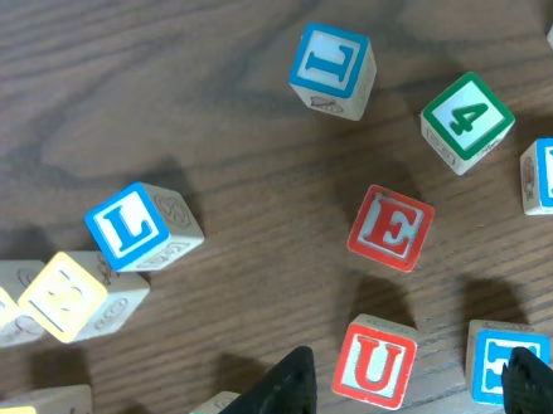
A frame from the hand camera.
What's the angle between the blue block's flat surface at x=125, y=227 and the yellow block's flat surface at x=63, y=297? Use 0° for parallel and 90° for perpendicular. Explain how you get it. Normal (right, down, forward): (-0.33, -0.13, -0.94)
Other normal: (-0.34, -0.11, -0.94)
Result: 1°
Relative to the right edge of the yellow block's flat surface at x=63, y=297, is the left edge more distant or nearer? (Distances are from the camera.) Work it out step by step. Normal (right, down, forward): (-0.34, -0.11, -0.94)
Result: more distant
